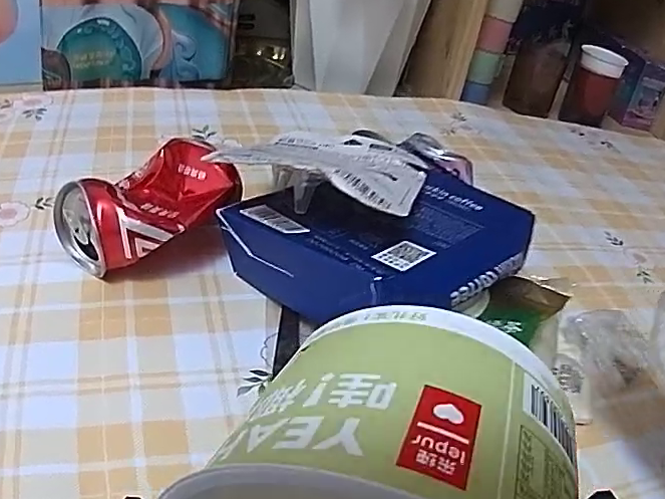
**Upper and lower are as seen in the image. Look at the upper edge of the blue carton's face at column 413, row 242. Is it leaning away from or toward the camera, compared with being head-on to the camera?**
away

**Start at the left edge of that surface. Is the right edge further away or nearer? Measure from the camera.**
further away

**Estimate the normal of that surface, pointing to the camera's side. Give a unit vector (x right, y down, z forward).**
x=0.08, y=-0.86, z=-0.50

